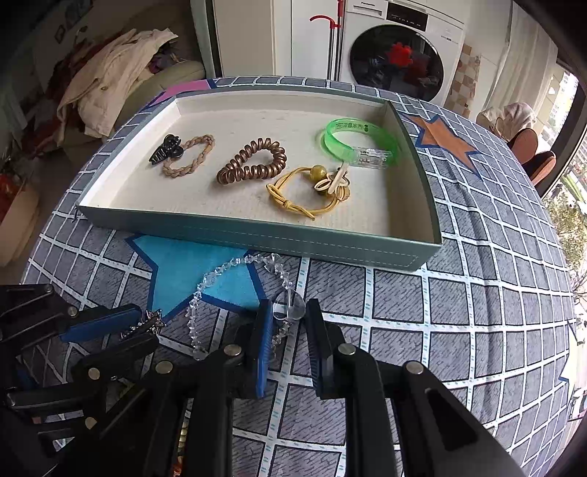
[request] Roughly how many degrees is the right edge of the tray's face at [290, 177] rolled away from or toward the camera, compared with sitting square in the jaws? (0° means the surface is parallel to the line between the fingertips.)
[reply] 1° toward.
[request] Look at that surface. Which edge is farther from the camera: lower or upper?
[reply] Upper.
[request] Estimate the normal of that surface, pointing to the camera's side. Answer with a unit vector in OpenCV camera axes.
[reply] x=0.01, y=-0.53, z=-0.85
